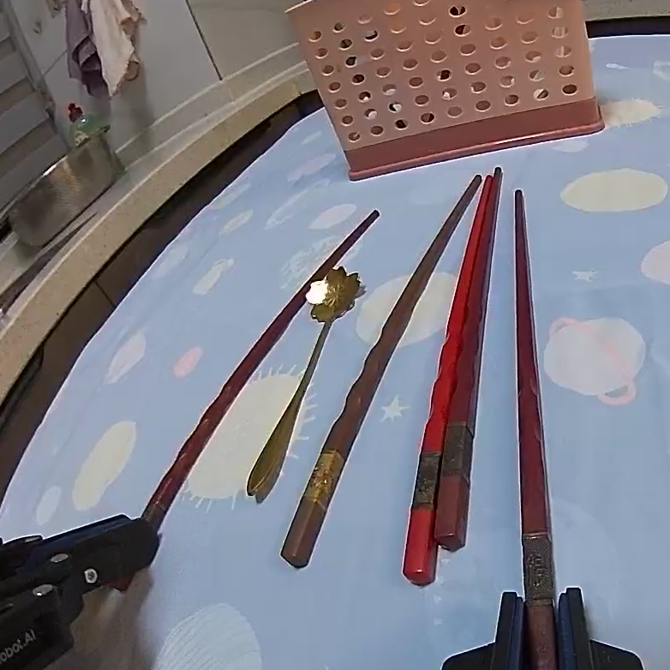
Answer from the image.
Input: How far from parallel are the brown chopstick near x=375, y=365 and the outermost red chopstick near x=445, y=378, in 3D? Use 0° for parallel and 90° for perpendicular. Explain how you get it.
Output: Ends: upper x=480, y=176; lower x=290, y=565
Axis, lower to upper (right, down, forward): [0.39, -0.67, 0.64]
Other ends: upper x=490, y=175; lower x=411, y=584
Other axis, lower to upper: [0.27, -0.66, 0.70]
Result: 8 degrees
